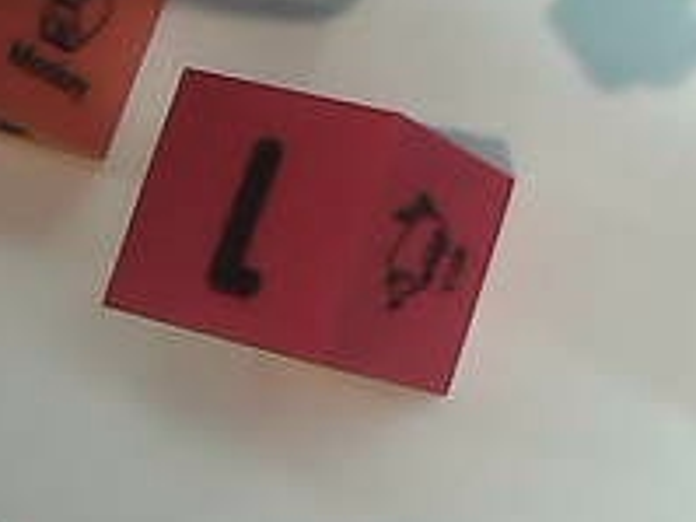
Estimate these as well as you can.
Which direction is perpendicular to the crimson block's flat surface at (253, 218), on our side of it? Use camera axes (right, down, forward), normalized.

[-0.51, -0.21, -0.83]

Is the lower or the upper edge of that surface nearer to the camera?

The lower edge

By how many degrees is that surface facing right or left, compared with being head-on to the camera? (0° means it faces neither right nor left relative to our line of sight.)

Left by 35°

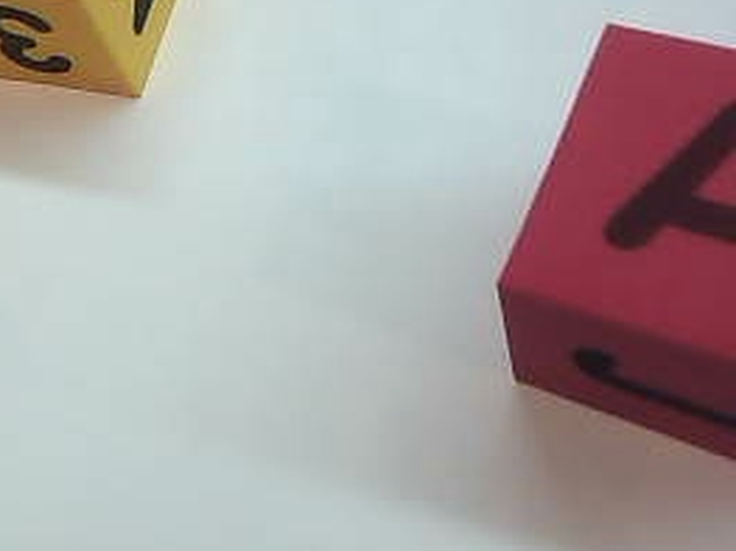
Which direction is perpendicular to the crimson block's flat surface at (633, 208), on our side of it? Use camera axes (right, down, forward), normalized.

[-0.16, -0.36, -0.92]

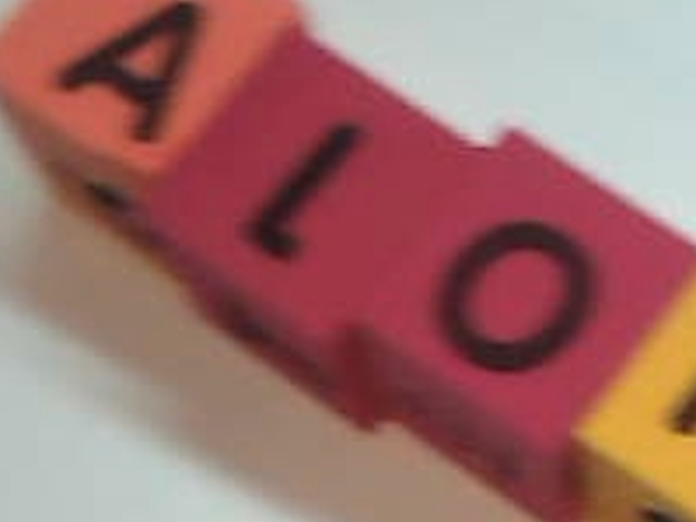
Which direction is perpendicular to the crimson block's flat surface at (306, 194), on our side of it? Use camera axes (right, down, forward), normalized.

[-0.20, -0.45, -0.87]

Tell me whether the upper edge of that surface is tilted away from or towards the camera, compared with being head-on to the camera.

Away from the camera

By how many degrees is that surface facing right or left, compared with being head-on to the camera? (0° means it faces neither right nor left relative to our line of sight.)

Left by 14°

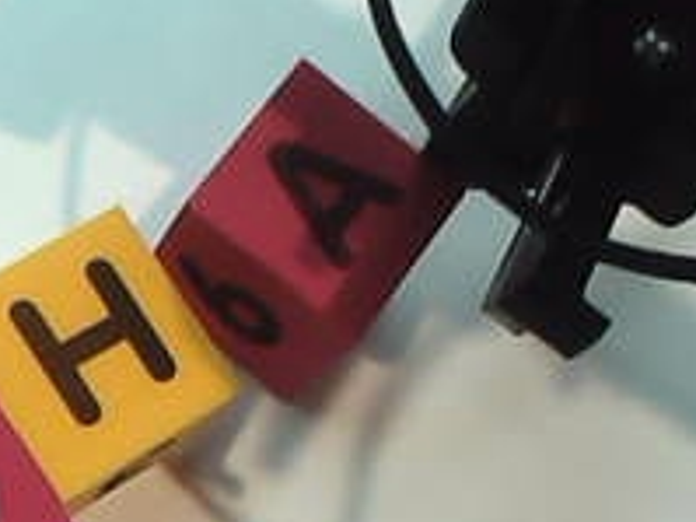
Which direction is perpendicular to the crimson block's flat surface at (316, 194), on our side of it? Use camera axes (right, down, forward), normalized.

[0.36, -0.35, -0.87]

